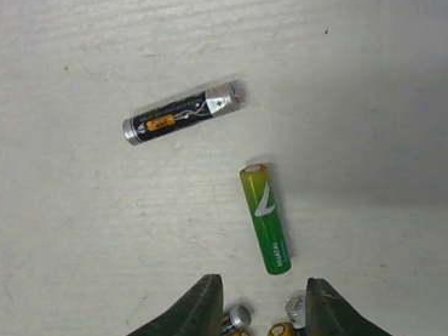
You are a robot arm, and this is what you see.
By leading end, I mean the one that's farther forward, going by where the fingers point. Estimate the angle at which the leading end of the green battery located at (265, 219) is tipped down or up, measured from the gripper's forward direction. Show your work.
Ends: upper (251, 165); lower (279, 274)
Axis, lower to upper (right, down, forward): x=-0.26, y=-0.93, z=-0.27
Fingers: x=0.07, y=-0.68, z=0.73
Result: Up by 64°
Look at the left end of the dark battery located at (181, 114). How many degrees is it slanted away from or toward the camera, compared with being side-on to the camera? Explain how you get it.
Ends: left (124, 135); right (238, 93)
Axis, right to left (right, down, forward): x=-0.90, y=0.29, z=0.32
Result: Away from the camera by 21°
